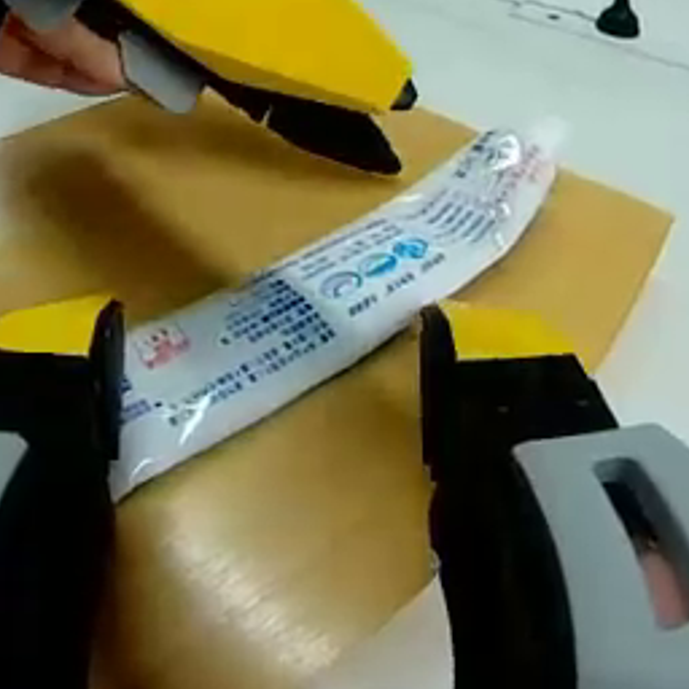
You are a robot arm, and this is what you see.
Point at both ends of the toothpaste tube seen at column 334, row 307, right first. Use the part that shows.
column 560, row 129 and column 85, row 447
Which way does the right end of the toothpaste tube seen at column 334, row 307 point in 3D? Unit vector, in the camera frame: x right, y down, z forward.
(0.73, -0.54, 0.42)
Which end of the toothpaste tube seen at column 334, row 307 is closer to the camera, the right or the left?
left
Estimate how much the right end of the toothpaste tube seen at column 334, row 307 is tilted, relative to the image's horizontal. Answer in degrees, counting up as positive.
34
